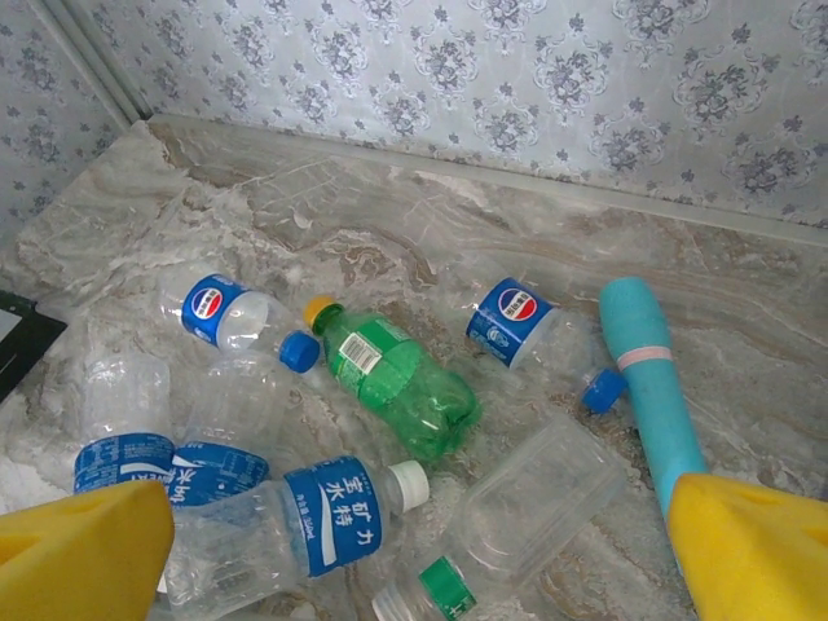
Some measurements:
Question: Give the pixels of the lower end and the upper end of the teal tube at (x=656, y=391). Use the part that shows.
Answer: (x=693, y=517) and (x=622, y=278)

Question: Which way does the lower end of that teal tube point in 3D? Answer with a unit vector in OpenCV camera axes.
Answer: x=0.06, y=0.87, z=-0.48

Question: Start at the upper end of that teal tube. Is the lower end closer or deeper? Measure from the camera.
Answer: closer

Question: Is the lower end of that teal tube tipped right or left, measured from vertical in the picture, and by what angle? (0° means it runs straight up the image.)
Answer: 17° right

